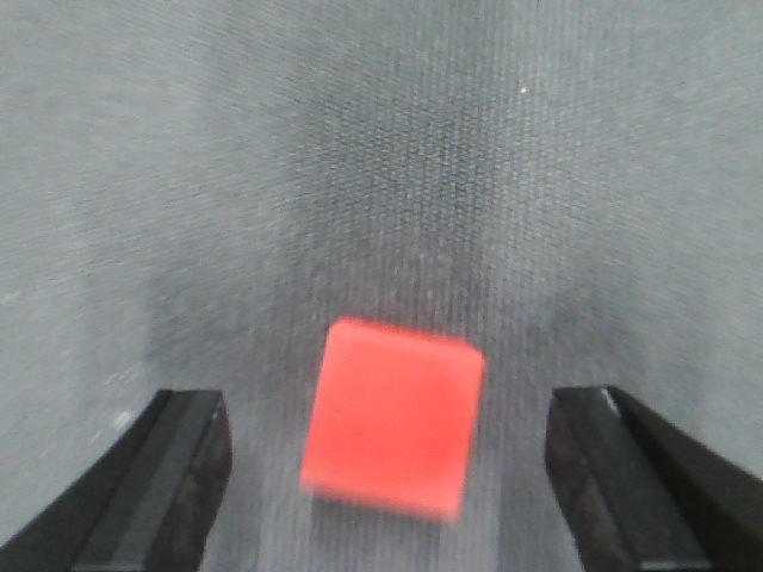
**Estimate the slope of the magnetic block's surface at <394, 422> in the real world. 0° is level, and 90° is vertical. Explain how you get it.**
Normal (right, down, forward): [-0.03, 0.01, -1.00]
Up: [0.01, 0.01, -1.00]
Result: 2°

